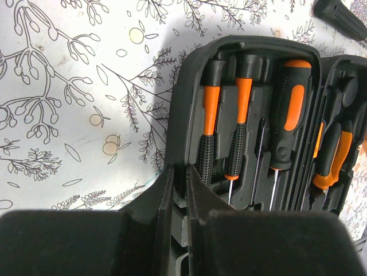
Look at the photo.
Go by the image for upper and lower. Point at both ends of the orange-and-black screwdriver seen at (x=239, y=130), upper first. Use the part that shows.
(x=249, y=54) and (x=228, y=203)

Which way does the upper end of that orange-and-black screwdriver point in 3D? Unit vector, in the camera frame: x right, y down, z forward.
x=0.06, y=-0.95, z=-0.29

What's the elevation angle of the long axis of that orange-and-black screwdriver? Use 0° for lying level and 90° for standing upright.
1 degree.

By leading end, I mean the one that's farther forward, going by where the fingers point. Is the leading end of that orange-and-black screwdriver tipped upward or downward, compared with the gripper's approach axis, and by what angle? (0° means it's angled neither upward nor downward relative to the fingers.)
Upward by 58 degrees.

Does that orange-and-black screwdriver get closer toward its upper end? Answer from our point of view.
Yes.

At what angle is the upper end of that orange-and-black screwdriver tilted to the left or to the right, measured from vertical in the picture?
To the right by 8 degrees.

